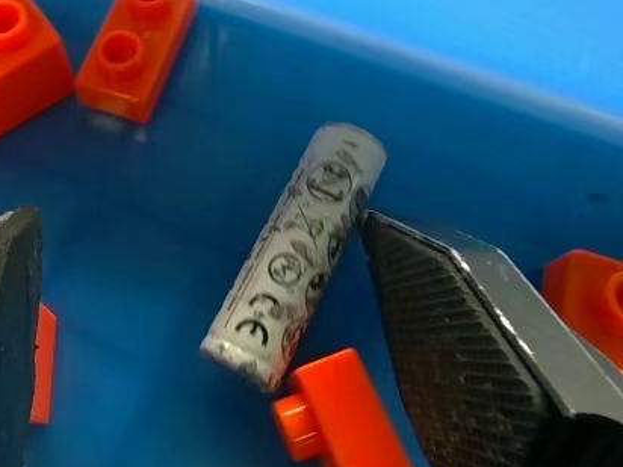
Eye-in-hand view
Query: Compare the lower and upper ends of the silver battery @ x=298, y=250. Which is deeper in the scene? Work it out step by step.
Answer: Ends: upper x=360, y=128; lower x=237, y=373
Axis, lower to upper (right, down, forward): x=0.42, y=-0.85, z=0.32
Result: Upper
